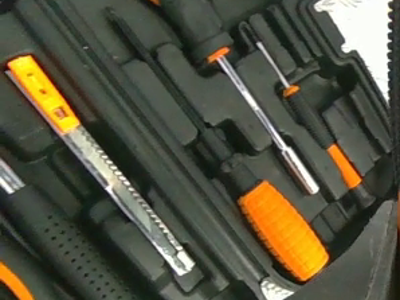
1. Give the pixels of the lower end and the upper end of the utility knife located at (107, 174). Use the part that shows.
(190, 272) and (12, 61)
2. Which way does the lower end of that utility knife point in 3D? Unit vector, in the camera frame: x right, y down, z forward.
[0.58, 0.81, 0.04]
